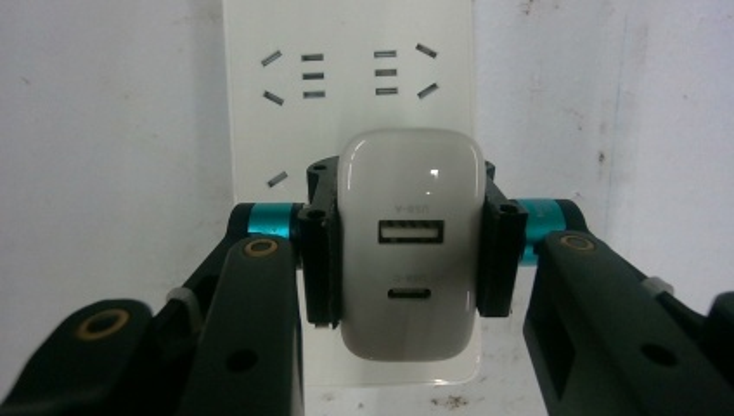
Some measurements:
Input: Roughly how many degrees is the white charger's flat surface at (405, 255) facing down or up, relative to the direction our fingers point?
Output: Up by 6°
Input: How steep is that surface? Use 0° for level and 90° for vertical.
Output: 9°
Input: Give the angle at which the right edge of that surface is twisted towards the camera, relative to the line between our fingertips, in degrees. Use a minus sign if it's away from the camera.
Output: 3
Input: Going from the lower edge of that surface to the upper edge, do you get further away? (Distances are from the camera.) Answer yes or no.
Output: No
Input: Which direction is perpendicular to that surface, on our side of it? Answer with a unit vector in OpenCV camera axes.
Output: (-0.04, 0.21, -0.98)
